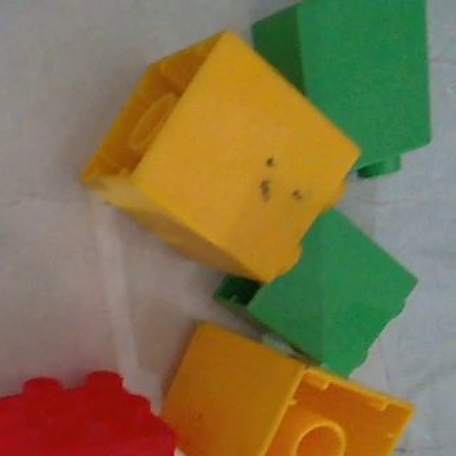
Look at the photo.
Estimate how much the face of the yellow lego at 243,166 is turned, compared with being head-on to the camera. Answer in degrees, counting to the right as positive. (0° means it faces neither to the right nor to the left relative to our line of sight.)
34

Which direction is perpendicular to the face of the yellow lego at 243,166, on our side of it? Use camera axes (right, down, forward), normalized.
(0.53, 0.10, -0.84)

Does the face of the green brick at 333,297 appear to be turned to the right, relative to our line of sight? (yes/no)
yes

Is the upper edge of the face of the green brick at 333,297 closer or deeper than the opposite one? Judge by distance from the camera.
closer

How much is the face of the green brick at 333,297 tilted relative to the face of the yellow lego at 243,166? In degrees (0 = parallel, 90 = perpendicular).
1 deg

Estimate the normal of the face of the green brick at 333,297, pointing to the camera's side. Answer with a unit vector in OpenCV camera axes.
(0.52, 0.11, -0.85)

